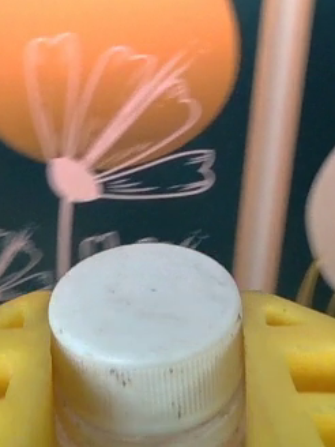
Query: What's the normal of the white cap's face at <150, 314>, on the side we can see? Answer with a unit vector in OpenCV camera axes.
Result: x=0.05, y=-0.83, z=-0.56
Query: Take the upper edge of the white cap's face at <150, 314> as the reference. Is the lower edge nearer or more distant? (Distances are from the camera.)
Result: Nearer.
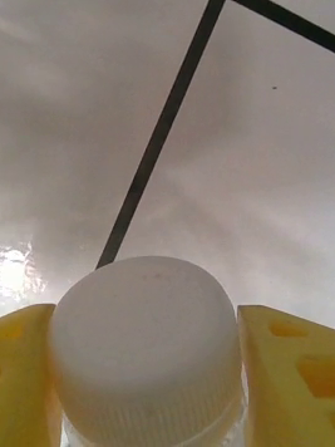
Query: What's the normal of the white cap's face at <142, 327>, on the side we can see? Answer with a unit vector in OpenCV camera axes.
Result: x=0.01, y=-0.73, z=-0.68
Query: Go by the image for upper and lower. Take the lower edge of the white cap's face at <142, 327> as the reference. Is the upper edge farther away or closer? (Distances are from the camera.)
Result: Farther away.
